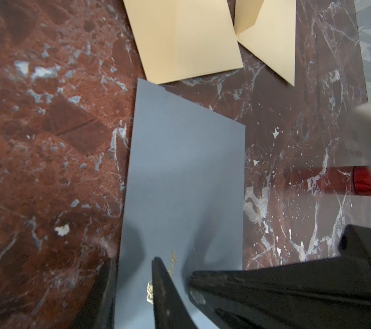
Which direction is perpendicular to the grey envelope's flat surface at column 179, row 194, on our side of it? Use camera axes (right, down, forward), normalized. (0.70, -0.06, -0.71)
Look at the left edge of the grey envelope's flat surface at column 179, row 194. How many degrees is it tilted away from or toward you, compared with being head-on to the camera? toward by 43 degrees
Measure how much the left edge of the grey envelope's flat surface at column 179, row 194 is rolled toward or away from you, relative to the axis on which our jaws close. toward by 29 degrees
